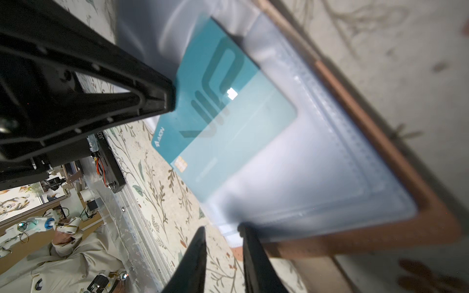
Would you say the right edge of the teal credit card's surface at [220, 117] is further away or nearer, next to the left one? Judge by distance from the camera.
Nearer
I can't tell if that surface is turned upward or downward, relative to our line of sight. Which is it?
Down
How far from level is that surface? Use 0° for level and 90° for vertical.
4 deg
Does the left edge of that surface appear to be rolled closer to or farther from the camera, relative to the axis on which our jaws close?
Farther
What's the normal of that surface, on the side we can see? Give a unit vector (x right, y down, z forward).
[-0.54, 0.34, -0.77]
